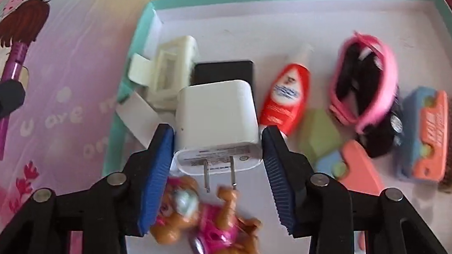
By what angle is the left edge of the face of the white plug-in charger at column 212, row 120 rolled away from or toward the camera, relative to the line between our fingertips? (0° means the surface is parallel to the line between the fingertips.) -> 5° away from the camera.
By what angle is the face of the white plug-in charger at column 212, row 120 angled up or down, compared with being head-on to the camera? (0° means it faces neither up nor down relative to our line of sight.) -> 35° up.
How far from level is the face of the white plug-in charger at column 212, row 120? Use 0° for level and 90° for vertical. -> 15°.
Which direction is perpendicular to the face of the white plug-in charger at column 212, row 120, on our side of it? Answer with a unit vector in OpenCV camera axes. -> [-0.04, -0.54, -0.84]
